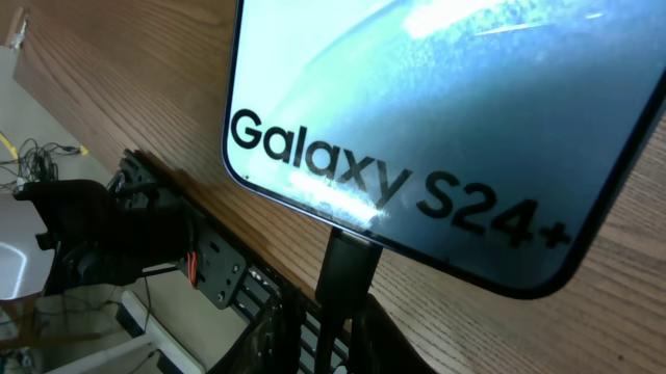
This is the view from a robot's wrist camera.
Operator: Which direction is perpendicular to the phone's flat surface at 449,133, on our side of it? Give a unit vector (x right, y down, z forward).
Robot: (-0.41, 0.21, -0.89)
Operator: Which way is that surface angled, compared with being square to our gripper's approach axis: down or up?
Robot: up
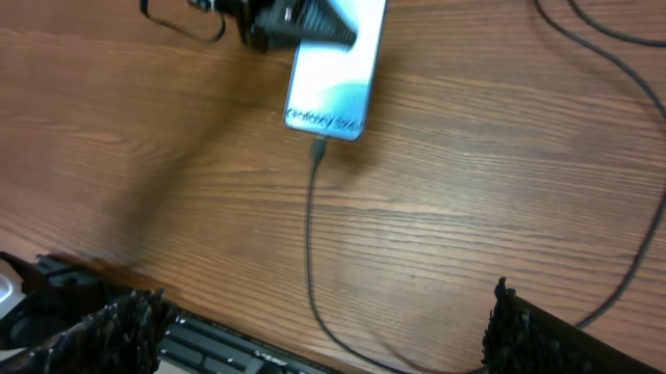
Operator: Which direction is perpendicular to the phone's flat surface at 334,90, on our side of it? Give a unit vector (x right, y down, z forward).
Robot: (0.05, 0.13, -0.99)
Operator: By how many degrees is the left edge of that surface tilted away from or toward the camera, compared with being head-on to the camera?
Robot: 3 deg toward
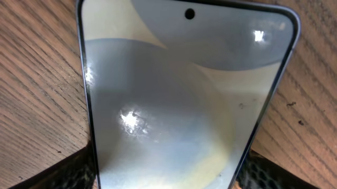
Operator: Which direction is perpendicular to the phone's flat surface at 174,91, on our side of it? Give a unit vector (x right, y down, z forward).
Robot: (-0.02, 0.46, -0.89)
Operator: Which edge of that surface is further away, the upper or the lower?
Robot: lower
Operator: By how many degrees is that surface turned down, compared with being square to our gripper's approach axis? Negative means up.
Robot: 1
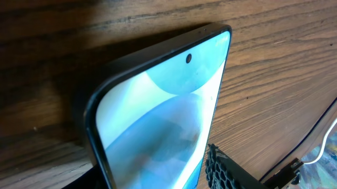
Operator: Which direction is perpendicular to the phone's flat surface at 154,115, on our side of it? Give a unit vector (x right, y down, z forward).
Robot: (0.66, 0.41, -0.63)
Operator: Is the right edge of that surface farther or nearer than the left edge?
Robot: farther
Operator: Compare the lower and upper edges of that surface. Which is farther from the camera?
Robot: lower
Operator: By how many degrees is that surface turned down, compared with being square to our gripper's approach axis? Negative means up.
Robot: 7
